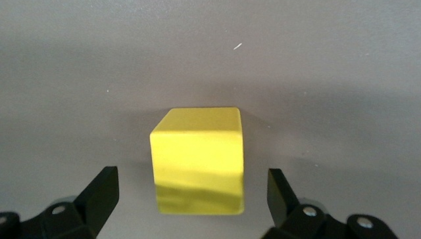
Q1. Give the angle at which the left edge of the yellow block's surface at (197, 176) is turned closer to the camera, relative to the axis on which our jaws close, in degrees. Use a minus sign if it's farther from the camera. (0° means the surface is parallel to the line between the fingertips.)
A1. -3

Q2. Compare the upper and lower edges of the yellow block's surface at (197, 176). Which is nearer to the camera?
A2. The upper edge.

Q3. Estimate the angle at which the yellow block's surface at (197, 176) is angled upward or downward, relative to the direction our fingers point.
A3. Downward by 2 degrees.

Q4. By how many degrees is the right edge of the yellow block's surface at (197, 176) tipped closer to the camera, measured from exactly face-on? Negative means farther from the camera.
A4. 7

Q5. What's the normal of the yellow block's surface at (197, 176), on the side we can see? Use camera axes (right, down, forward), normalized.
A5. x=-0.06, y=0.29, z=-0.95

